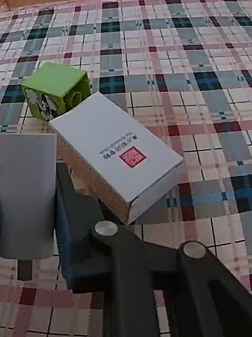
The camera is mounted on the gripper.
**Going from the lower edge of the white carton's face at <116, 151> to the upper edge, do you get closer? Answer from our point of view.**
Nope.

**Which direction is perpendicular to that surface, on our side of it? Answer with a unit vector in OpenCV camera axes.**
[0.00, -0.58, -0.82]

